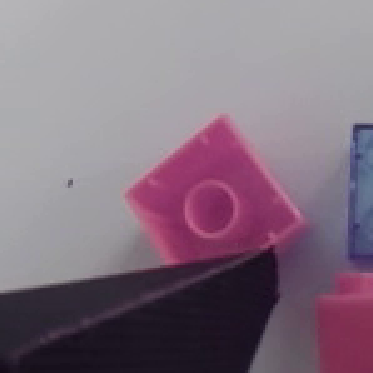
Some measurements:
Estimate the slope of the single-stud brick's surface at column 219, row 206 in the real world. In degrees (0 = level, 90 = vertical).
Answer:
9°
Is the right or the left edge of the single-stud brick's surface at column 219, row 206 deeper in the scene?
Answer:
left
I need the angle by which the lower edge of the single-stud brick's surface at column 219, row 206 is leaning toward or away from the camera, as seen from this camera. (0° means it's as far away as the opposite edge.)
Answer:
5° toward
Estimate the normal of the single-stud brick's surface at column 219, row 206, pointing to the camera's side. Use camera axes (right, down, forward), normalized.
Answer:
x=-0.50, y=-0.11, z=-0.86
